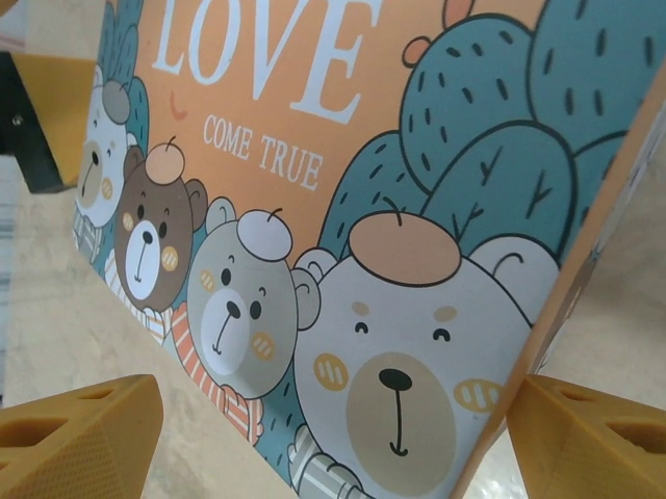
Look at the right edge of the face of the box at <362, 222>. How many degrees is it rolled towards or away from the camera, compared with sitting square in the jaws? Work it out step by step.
Normal (right, down, forward): x=-0.59, y=0.07, z=-0.80
Line between the fingertips: x=1.00, y=-0.01, z=-0.01
Result: towards the camera by 36°
